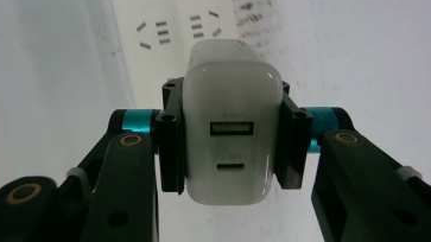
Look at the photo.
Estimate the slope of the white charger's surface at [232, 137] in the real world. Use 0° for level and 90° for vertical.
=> 12°
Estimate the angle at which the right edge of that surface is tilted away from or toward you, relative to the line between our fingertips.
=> away by 1°
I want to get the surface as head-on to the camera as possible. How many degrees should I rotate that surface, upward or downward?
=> turn it up by 25°
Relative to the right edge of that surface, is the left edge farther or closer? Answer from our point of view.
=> closer
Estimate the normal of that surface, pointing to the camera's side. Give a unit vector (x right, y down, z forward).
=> x=0.09, y=0.36, z=-0.93
